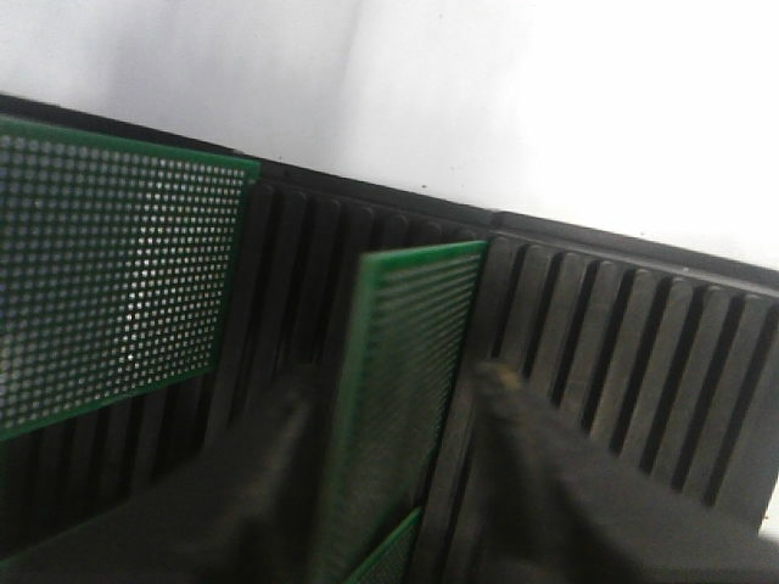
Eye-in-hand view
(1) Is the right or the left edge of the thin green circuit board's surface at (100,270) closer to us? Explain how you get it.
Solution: Normal (right, down, forward): x=0.90, y=0.26, z=-0.35
Result: left
